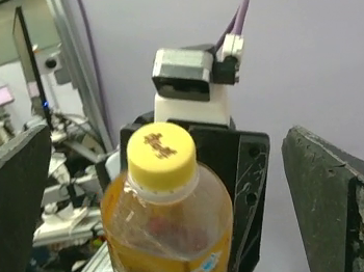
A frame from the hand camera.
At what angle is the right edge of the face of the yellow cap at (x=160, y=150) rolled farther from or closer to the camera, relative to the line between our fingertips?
closer by 4°
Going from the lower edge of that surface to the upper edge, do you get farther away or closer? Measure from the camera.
farther away
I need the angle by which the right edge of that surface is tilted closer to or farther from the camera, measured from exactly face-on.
closer by 6°
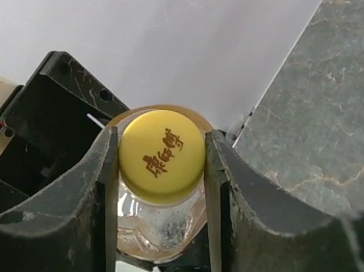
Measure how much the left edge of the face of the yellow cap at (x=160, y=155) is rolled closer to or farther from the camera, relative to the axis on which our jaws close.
closer by 2°
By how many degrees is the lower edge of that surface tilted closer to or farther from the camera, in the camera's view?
closer by 7°
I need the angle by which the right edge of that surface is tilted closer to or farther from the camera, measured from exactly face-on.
farther by 1°
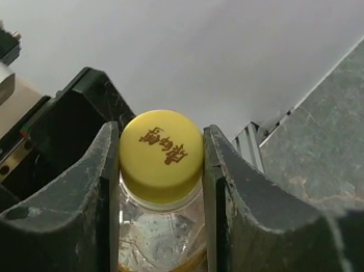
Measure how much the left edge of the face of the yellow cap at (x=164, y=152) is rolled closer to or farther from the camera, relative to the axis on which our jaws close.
0°
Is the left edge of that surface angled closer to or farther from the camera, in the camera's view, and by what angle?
0°
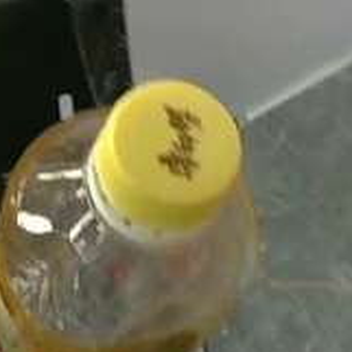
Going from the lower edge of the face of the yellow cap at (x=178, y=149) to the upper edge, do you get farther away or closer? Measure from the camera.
farther away
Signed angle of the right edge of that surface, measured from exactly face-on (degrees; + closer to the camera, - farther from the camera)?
-12
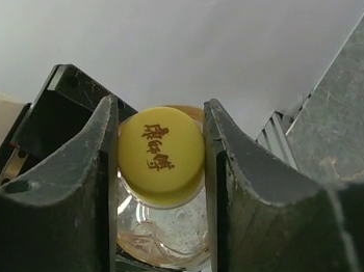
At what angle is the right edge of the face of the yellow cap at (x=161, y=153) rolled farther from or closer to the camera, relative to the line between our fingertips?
closer by 3°
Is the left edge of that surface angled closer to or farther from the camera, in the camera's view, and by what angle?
farther by 4°
